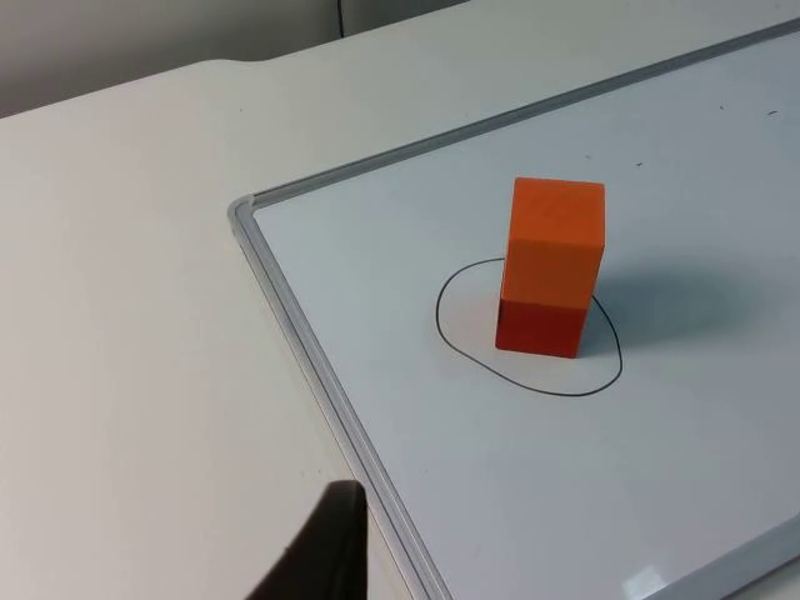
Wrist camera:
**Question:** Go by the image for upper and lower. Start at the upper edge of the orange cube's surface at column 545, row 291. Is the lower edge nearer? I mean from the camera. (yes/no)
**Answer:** no

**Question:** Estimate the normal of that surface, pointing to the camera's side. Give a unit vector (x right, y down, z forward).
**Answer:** x=-0.21, y=0.74, z=-0.63

